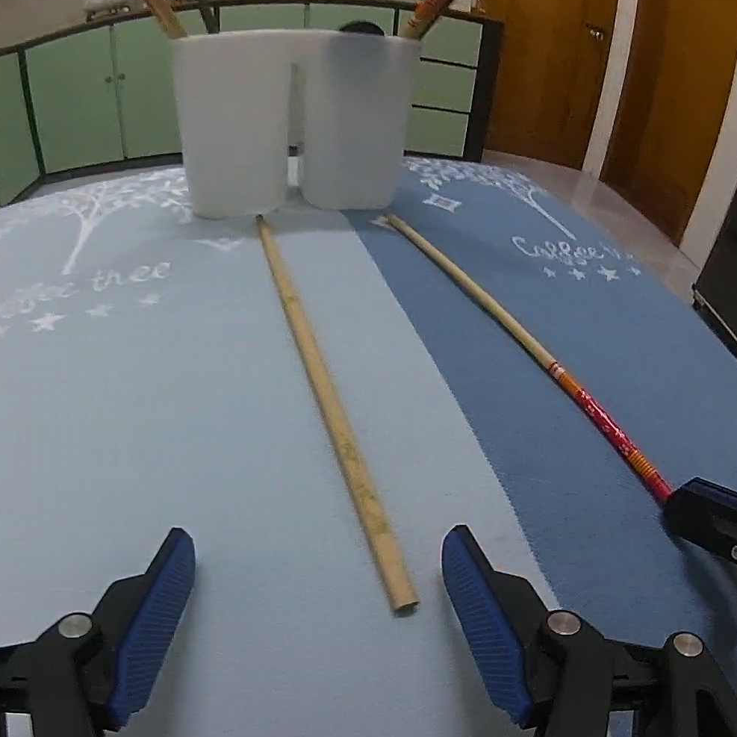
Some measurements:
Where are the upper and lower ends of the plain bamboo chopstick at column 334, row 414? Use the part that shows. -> column 257, row 216 and column 408, row 612
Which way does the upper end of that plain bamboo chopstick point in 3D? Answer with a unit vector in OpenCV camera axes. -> [-0.33, -0.67, 0.66]
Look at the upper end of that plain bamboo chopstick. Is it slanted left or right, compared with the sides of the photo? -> left
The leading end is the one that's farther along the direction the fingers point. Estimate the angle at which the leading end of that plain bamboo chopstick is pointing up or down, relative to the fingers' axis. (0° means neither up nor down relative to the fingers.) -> 34 degrees up
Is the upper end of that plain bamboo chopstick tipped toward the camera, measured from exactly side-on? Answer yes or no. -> no
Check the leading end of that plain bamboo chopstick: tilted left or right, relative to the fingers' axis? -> left
